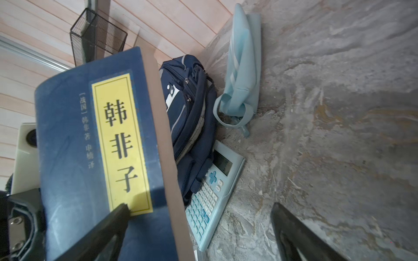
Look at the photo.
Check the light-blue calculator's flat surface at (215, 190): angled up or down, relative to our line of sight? Up.
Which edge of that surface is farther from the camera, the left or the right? Left.
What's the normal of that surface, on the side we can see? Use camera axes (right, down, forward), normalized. [-0.79, -0.32, -0.52]
